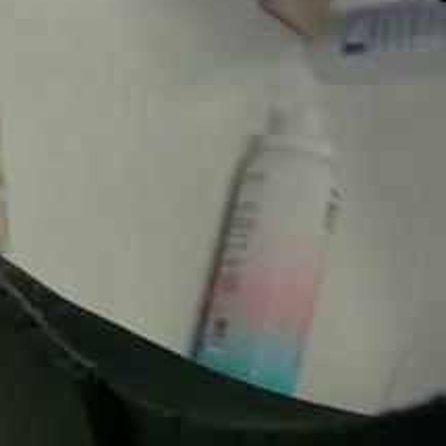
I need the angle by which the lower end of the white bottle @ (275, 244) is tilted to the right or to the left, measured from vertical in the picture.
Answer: To the left by 11°.
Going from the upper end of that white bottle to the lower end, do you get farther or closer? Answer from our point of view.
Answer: Closer.
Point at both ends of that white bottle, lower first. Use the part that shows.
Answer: (248, 383) and (301, 105)
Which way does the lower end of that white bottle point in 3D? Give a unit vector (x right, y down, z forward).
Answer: x=-0.19, y=0.95, z=-0.25
